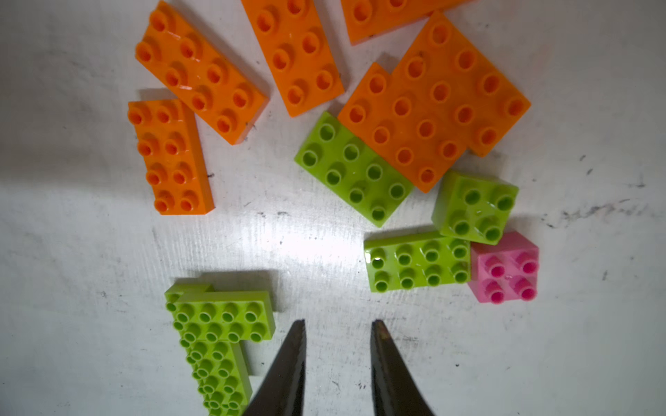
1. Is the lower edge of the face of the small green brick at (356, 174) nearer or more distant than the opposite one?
More distant.
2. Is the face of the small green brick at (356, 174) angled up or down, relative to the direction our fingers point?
Up.
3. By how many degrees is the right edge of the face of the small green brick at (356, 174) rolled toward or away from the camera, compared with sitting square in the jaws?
Toward by 8 degrees.
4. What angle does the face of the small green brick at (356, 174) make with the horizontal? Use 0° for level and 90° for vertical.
5 degrees.
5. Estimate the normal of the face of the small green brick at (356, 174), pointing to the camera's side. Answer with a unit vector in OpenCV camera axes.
[-0.15, 0.29, -0.95]
